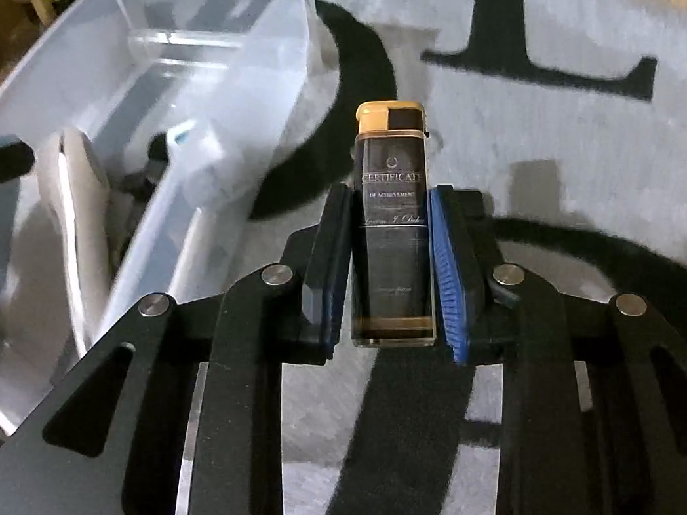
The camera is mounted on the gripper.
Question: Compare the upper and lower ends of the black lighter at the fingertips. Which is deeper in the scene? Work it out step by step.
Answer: Ends: upper x=387, y=100; lower x=396, y=346
Axis, lower to upper (right, down, forward): [0.01, -0.98, 0.17]
Result: upper

